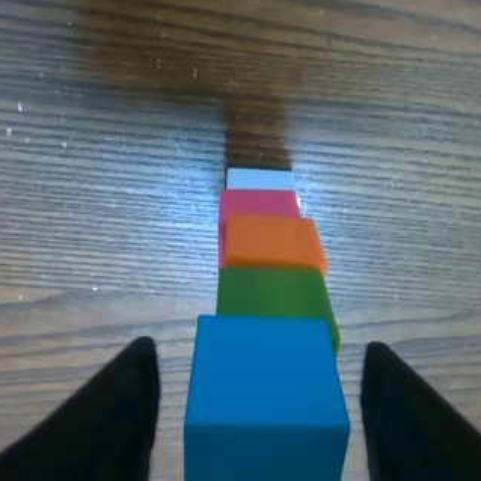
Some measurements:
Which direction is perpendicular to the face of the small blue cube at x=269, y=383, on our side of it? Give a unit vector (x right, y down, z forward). x=0.04, y=-0.83, z=-0.56
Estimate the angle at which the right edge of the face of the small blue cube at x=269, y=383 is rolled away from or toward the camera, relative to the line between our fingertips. 6° away from the camera
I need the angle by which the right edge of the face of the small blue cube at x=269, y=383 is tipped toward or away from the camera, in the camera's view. 5° away from the camera
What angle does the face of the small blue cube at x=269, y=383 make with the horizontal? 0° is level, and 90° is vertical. 84°
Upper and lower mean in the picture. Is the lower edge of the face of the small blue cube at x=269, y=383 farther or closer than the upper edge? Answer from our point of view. closer
